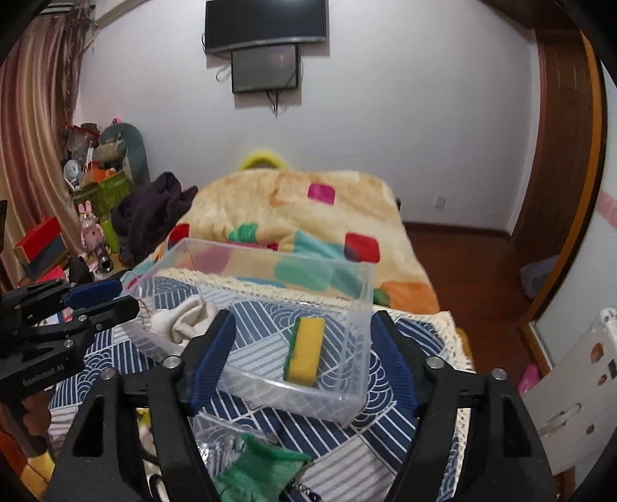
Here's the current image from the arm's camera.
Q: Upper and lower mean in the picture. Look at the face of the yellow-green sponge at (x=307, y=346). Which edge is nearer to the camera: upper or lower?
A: Lower
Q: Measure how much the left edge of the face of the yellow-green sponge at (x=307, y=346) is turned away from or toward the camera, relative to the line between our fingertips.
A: 1 deg toward
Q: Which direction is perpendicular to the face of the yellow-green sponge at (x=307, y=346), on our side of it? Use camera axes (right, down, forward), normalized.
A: [0.03, -0.75, -0.67]
